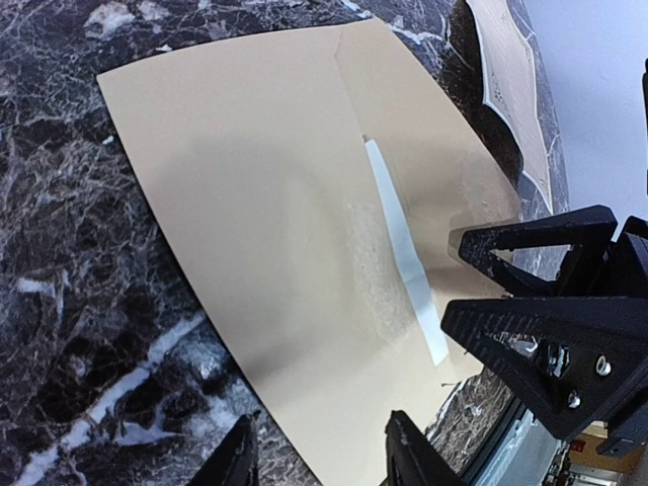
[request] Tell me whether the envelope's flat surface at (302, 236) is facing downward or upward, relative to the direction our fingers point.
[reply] upward
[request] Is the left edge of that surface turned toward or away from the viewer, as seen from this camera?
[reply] toward the viewer
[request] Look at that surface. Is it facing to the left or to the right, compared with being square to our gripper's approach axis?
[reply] to the right
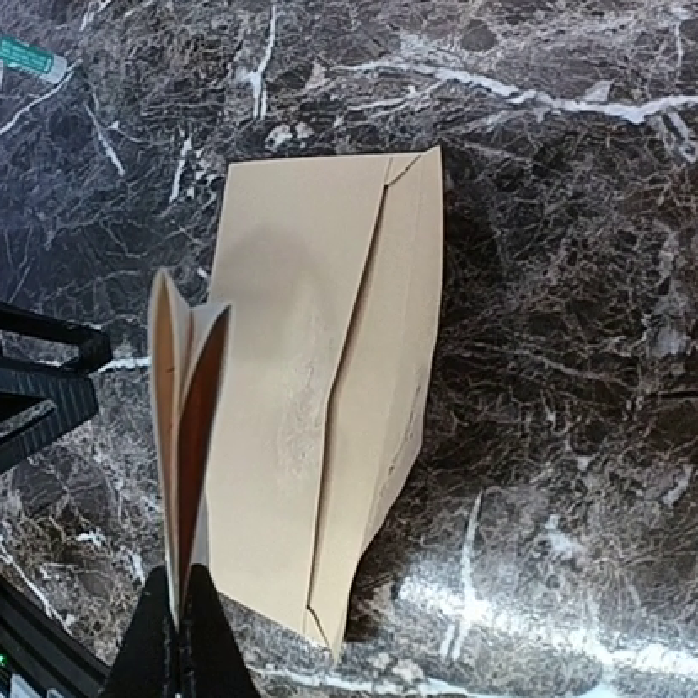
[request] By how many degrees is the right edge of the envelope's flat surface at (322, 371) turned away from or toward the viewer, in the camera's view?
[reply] toward the viewer by 31°
